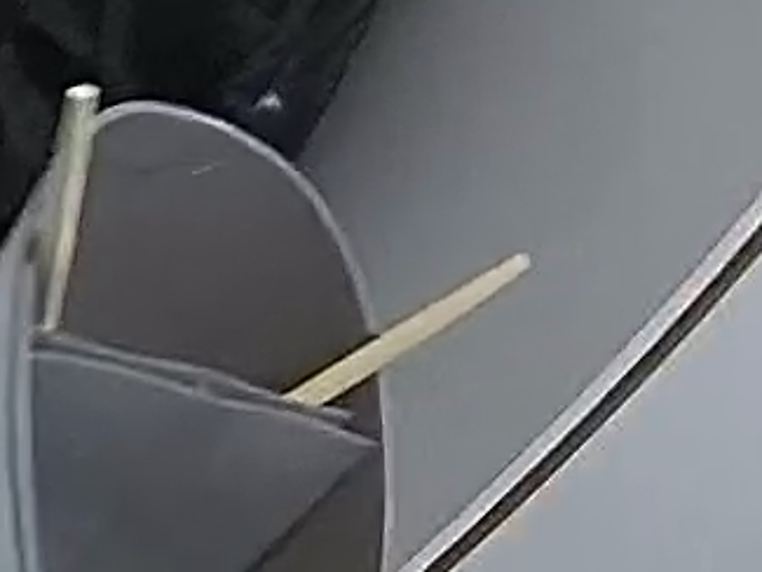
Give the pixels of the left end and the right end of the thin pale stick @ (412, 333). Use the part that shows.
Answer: (292, 407) and (528, 257)
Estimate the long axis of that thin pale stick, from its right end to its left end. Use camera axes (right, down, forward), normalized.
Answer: [-0.84, 0.50, -0.20]
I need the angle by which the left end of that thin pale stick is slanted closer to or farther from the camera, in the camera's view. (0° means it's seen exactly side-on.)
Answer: 12 deg closer
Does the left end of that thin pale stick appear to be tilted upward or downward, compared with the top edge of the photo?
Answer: down
